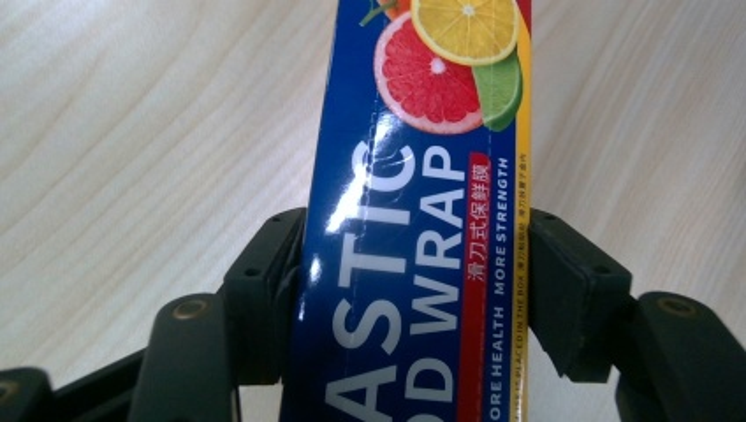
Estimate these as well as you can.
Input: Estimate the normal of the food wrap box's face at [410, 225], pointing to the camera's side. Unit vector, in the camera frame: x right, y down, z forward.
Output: [0.08, -0.21, -0.97]
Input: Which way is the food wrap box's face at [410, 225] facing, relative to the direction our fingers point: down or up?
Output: Up.
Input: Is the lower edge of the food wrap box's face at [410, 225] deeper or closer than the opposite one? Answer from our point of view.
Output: Closer.
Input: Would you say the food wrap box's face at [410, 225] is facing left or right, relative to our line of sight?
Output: Right.
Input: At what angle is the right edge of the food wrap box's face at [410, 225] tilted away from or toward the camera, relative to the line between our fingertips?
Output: 5 deg away from the camera.
